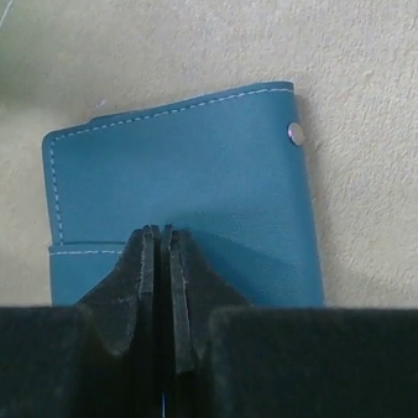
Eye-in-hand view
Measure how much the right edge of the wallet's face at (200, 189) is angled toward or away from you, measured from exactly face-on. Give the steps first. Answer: Normal (right, down, forward): (-0.31, 0.05, -0.95)
Result: 19° toward.
